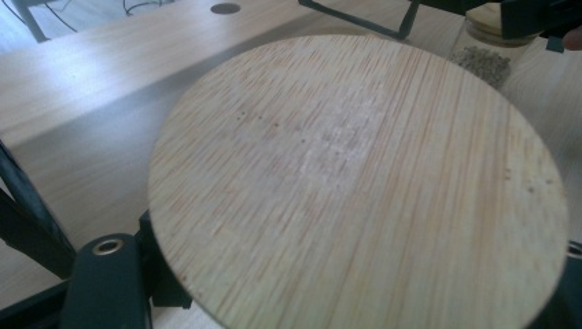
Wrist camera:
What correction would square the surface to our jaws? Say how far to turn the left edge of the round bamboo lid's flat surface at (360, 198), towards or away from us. turn it 1° towards us
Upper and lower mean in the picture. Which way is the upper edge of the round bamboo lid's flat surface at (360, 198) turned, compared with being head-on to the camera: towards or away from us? away
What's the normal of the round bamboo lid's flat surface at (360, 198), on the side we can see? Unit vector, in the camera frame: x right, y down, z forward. [-0.01, -0.59, -0.81]
